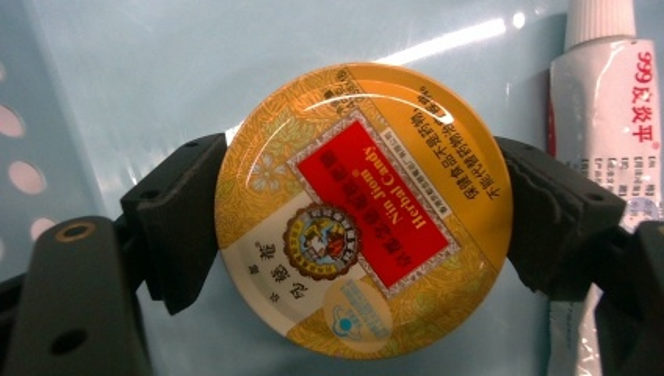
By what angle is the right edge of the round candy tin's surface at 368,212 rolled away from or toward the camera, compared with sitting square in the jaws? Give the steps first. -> Normal (right, down, forward): (-0.04, 0.05, -1.00)
Line between the fingertips: (1.00, 0.00, 0.00)
Result: Toward by 2°.
